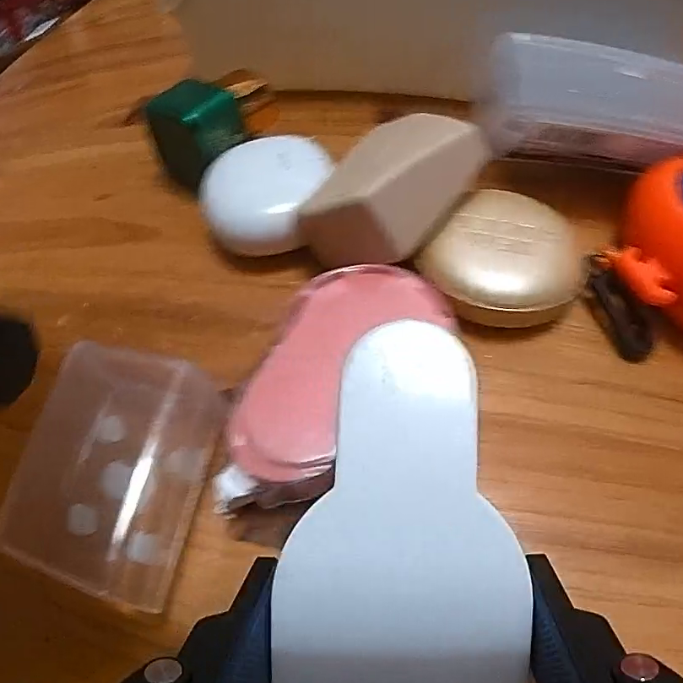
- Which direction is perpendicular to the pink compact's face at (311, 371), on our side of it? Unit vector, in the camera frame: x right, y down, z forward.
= (-0.14, -0.55, -0.83)
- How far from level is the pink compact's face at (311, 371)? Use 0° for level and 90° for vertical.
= 3 deg
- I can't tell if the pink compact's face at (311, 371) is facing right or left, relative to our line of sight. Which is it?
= Left
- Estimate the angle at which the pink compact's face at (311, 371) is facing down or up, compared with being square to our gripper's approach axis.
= 38 deg up
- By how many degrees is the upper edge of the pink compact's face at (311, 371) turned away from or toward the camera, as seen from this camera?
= 30 deg away
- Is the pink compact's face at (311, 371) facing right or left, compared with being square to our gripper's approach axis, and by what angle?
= 3 deg left
